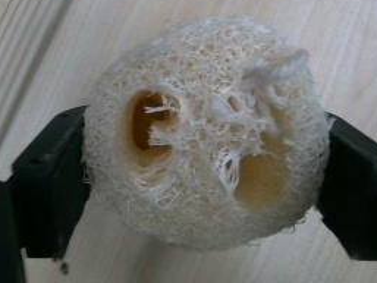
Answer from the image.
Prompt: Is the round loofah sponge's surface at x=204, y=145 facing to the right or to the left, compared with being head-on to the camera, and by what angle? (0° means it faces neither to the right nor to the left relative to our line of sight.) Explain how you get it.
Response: Normal (right, down, forward): x=0.01, y=0.27, z=-0.96
Result: 3° to the right

